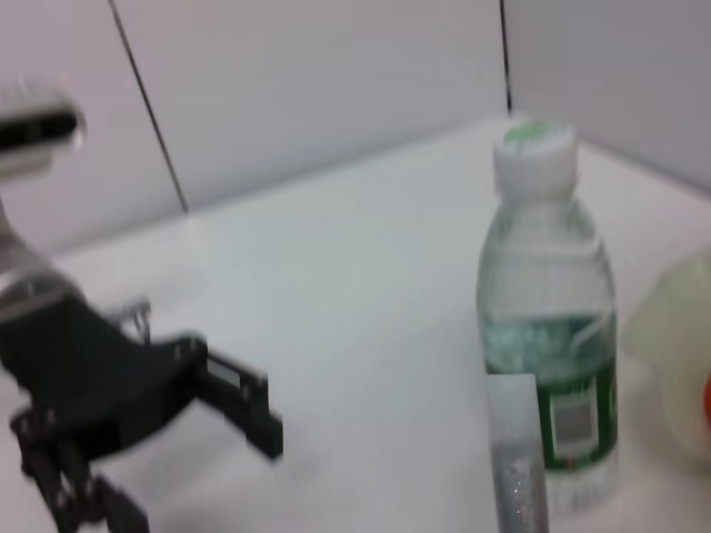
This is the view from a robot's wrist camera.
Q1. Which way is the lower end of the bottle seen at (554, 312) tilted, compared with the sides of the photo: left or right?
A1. Right

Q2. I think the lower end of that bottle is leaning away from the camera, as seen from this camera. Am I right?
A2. Yep

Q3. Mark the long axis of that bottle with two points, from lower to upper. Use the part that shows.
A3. (591, 513) and (522, 123)

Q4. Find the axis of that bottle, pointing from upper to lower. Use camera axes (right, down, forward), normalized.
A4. (0.25, 0.92, 0.30)

